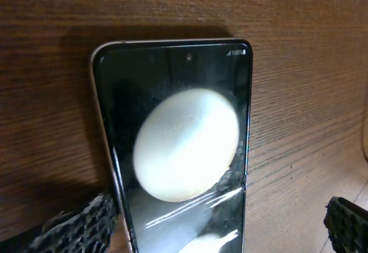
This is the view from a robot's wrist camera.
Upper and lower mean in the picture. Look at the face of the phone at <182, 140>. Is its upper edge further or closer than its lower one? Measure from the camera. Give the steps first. Normal (right, down, forward): (0.47, 0.31, -0.83)
Result: Closer
